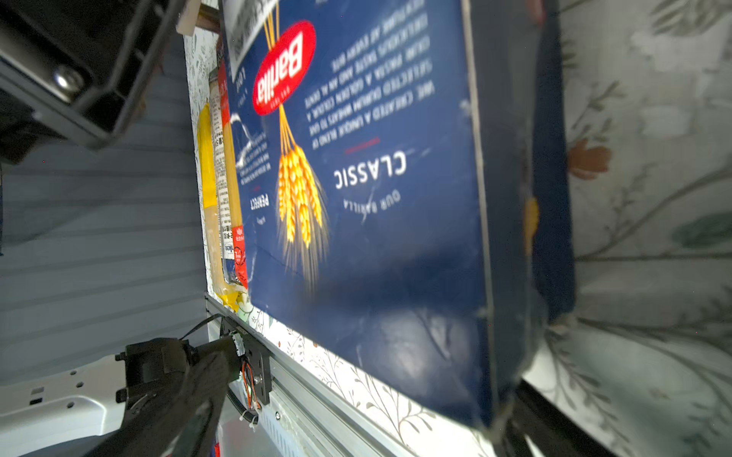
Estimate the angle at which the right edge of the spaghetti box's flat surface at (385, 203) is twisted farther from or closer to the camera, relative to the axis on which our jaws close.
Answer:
closer by 48°
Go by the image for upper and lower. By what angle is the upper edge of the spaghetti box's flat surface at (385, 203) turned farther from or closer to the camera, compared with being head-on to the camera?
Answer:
closer by 5°
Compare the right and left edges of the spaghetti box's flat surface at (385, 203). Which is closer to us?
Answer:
right
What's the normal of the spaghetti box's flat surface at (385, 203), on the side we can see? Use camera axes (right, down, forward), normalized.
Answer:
x=-0.70, y=0.13, z=-0.70
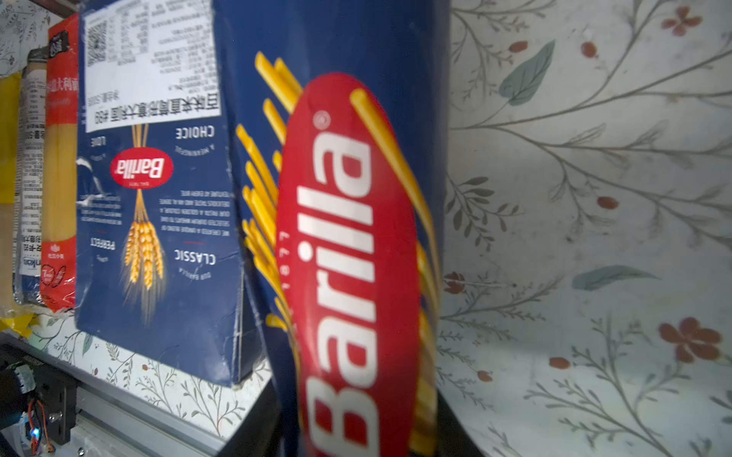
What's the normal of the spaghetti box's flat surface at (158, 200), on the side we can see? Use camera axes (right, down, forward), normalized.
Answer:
x=-0.31, y=0.06, z=-0.95
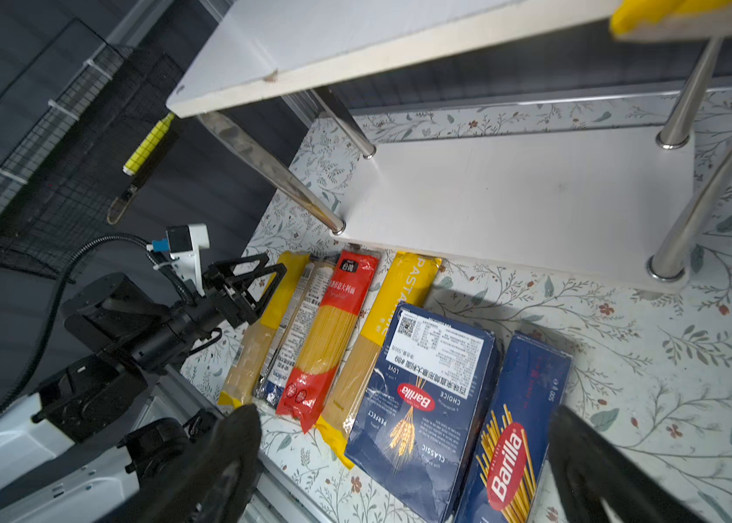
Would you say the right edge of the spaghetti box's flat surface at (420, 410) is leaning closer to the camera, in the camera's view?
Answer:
yes
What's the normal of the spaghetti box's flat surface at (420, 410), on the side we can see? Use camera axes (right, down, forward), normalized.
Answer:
x=-0.53, y=-0.36, z=-0.77
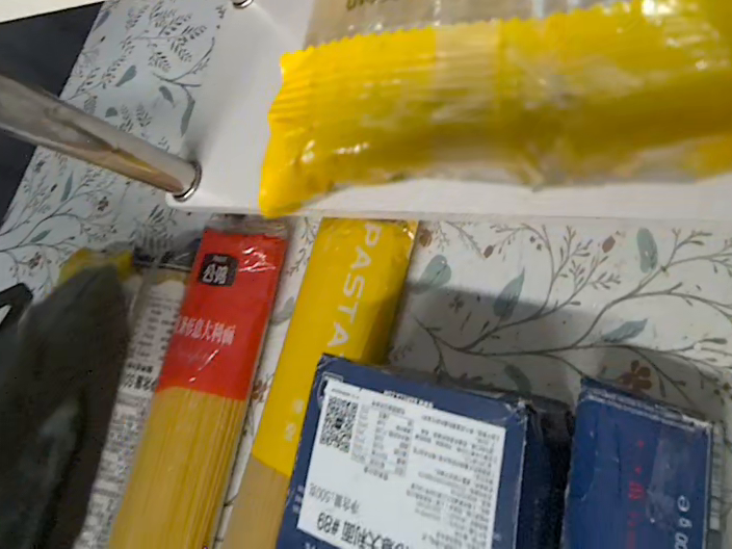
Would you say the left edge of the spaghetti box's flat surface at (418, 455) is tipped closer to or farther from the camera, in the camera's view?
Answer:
farther
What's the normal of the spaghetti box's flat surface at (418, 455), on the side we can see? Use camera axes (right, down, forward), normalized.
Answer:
x=-0.54, y=-0.17, z=-0.82
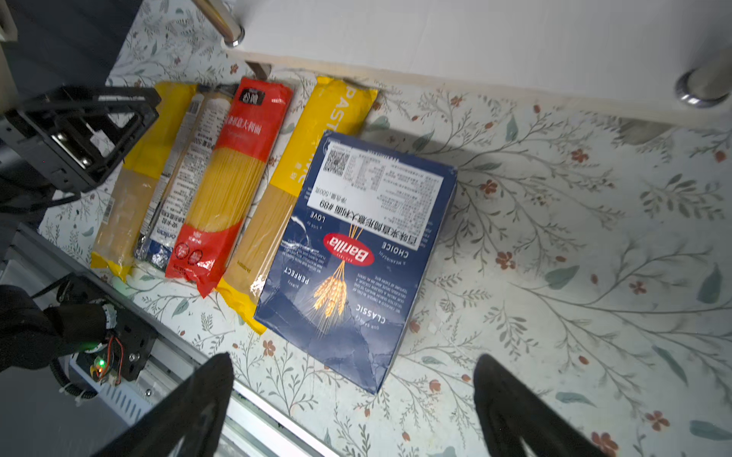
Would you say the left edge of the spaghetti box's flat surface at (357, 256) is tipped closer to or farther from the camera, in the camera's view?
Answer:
farther
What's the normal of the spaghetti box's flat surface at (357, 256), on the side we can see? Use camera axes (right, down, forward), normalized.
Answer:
x=-0.22, y=-0.12, z=-0.97
